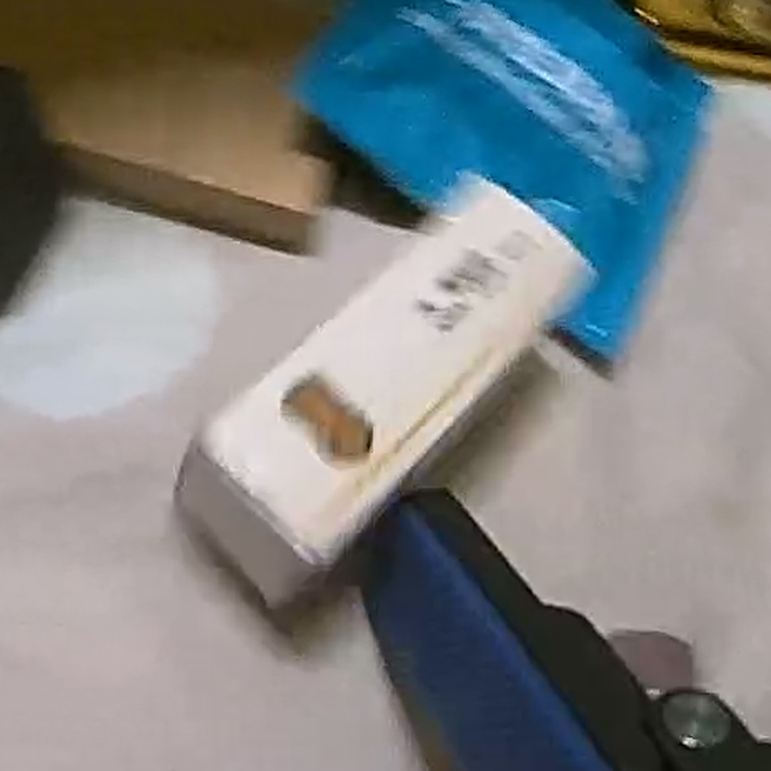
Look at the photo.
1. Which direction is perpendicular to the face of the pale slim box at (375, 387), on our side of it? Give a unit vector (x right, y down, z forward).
[0.34, -0.38, -0.86]
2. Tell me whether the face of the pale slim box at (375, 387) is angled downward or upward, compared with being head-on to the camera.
upward
